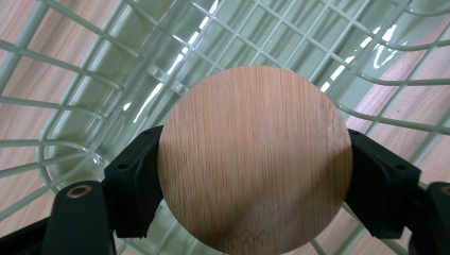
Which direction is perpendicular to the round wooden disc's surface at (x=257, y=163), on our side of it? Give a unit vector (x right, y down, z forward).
[-0.05, 0.06, -1.00]

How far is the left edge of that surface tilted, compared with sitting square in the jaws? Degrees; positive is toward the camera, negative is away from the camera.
-3

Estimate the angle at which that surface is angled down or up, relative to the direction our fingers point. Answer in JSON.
{"direction": "up", "degrees": 14}

